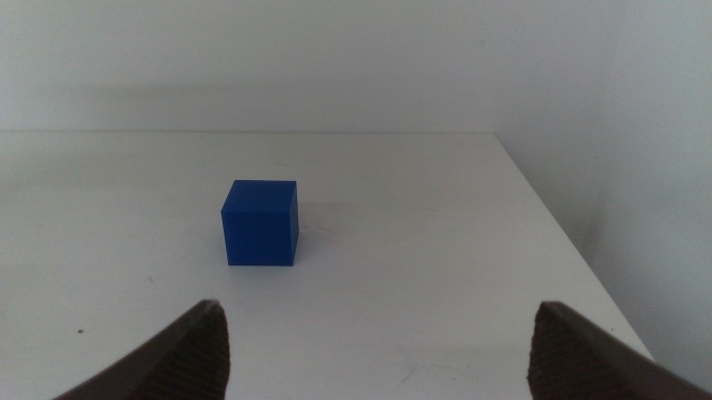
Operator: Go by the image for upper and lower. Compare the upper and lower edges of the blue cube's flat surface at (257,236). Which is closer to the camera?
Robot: upper
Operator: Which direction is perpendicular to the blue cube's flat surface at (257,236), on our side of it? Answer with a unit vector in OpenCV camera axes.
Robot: (0.02, 0.55, -0.83)
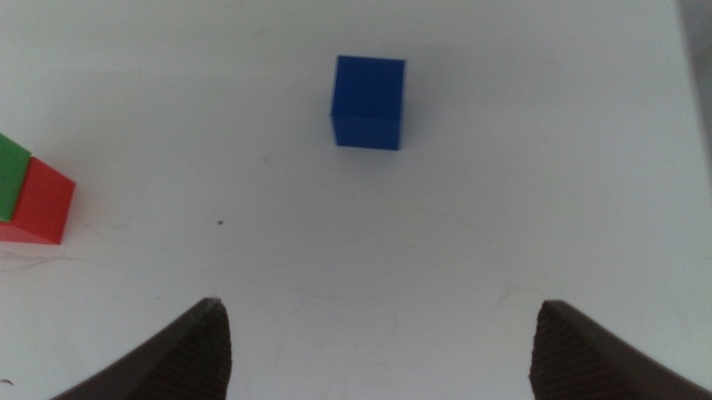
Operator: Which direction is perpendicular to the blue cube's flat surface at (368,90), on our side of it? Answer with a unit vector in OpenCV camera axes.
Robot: (0.00, -0.36, -0.93)
